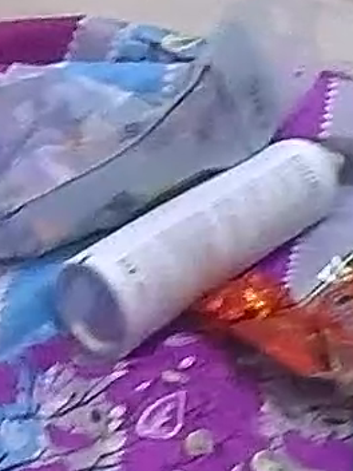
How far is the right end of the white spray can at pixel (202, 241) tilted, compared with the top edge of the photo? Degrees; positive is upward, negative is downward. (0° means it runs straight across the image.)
33

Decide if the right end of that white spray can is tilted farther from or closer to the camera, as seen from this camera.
Farther.

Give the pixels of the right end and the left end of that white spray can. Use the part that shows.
(342, 155) and (68, 333)

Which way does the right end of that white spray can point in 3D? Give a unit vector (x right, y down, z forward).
[0.66, -0.39, 0.64]

